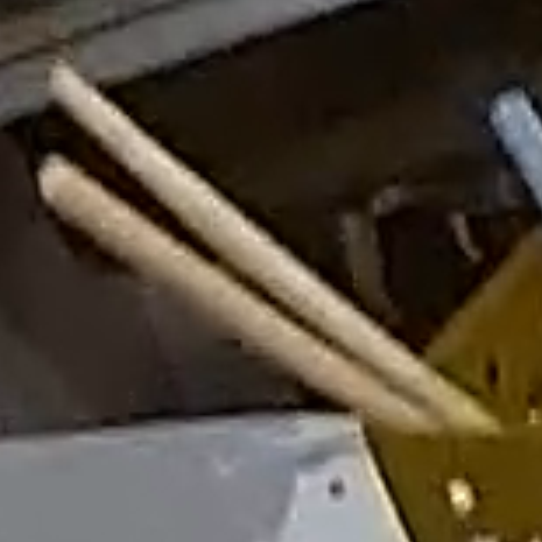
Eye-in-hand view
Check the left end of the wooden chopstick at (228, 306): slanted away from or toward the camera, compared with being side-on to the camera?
Toward.
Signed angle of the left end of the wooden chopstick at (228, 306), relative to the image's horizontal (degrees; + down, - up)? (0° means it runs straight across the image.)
-34
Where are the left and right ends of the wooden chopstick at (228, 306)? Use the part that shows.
(38, 171) and (424, 434)
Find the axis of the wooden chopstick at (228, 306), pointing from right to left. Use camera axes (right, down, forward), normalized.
[-0.81, -0.51, -0.27]
